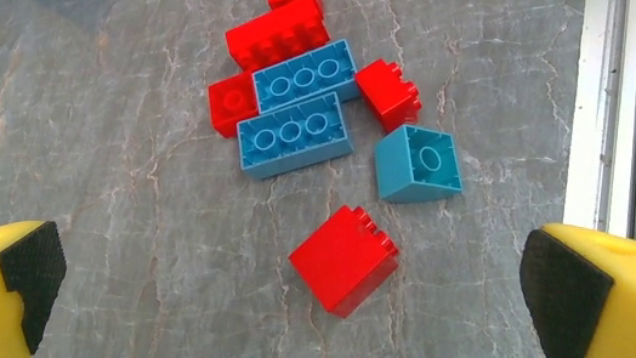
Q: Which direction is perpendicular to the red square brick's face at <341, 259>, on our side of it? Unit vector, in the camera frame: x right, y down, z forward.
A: x=-0.27, y=-0.31, z=-0.91
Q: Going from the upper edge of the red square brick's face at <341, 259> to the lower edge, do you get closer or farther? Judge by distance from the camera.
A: Closer.
